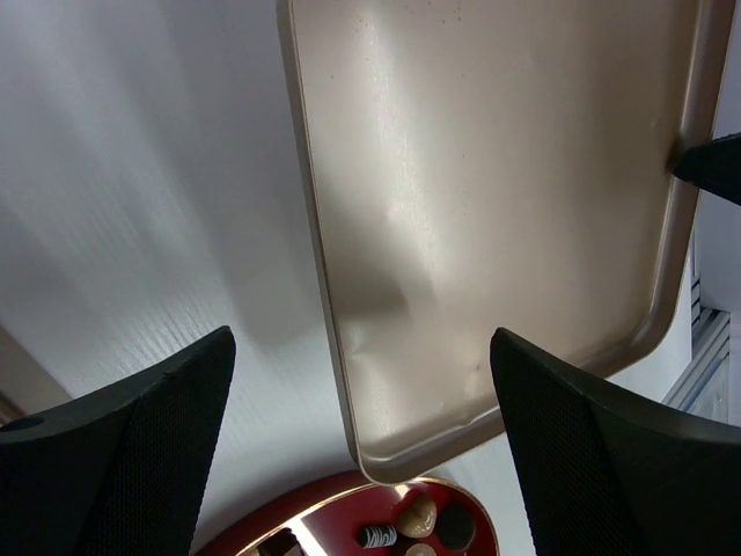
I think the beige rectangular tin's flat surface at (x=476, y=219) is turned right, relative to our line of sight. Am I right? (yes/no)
Yes

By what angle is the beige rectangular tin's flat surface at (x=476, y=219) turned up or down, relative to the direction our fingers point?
32° up

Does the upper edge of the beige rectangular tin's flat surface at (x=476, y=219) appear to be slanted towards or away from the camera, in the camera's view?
Towards

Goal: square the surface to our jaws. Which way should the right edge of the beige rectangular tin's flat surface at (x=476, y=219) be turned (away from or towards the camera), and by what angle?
Turn it 25° towards the camera

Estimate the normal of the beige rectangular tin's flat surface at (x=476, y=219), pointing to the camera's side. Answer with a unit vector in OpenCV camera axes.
(0.43, 0.28, -0.86)

